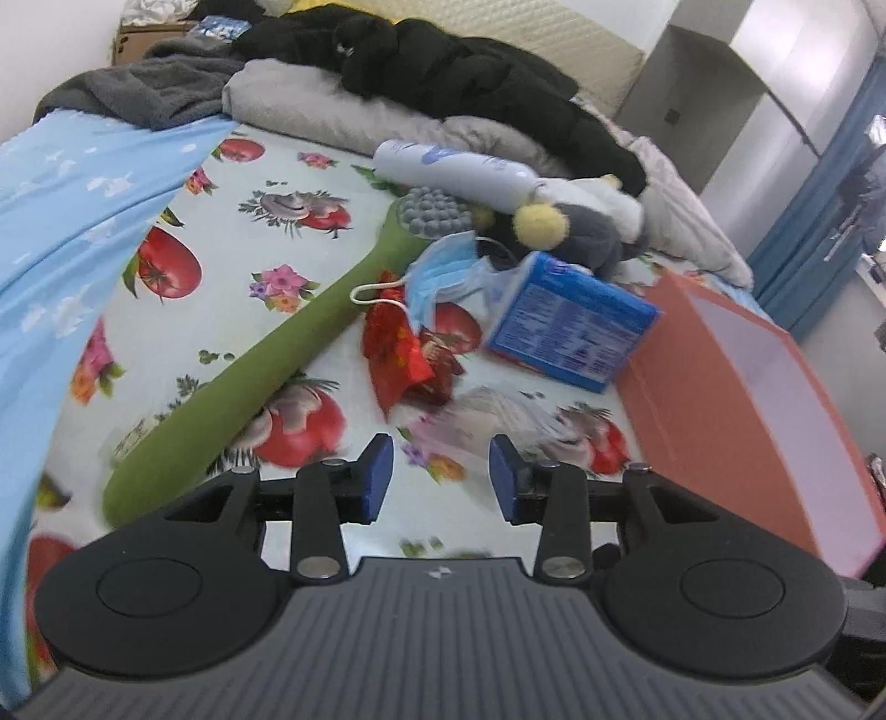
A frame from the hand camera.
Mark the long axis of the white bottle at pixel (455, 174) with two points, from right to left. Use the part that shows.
(536, 195) and (374, 157)

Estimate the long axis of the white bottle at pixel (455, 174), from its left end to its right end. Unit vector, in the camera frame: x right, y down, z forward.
x=0.82, y=0.41, z=-0.39

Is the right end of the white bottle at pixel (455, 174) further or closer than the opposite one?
closer

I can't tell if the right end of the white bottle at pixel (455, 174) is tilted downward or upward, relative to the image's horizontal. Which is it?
downward

